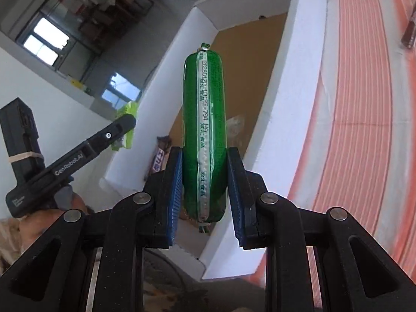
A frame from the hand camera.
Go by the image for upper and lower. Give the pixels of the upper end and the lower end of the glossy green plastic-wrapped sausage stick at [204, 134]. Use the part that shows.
[204, 43] and [204, 224]
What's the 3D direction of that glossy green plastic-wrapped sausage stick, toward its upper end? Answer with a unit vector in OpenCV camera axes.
[0.00, -1.00, 0.09]
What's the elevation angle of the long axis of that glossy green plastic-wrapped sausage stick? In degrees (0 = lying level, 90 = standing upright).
17°.
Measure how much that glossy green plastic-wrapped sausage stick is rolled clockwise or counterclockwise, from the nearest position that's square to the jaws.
0°.
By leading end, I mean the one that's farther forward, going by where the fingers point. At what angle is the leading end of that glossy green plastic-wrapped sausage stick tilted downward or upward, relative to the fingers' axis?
Upward by 55°.
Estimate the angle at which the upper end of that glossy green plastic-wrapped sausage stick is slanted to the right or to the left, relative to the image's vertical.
0°.
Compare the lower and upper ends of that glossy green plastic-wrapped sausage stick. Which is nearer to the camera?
The lower end.
